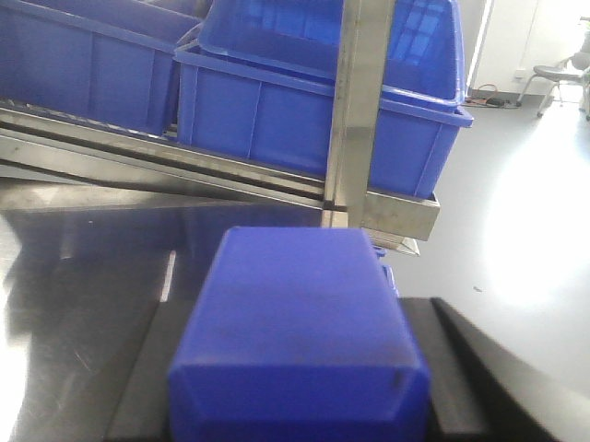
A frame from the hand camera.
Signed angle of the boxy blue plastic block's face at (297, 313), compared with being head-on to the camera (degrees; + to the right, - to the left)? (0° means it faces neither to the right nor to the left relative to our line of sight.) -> -2
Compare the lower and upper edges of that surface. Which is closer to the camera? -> Lower.
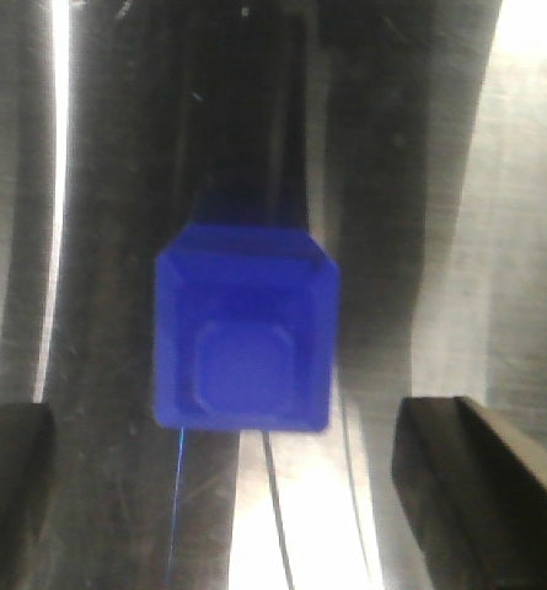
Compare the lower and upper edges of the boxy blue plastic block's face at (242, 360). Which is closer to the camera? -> Upper.
